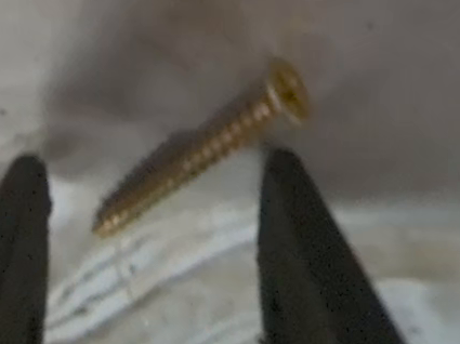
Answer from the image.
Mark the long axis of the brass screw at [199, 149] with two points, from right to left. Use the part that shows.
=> [302, 79] and [90, 223]
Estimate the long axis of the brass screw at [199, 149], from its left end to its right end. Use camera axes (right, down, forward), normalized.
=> x=0.75, y=-0.42, z=-0.50
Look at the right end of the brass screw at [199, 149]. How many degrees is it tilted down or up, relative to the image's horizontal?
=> 34° up
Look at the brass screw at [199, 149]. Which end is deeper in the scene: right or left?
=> the left end
